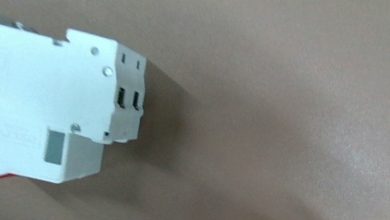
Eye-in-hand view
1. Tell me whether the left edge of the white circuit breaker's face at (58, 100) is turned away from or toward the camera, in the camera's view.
Away from the camera
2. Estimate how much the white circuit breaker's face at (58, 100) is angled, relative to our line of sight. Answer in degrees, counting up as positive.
2
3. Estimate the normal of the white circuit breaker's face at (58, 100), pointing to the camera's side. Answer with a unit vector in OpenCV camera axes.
x=-0.19, y=-0.03, z=-0.98
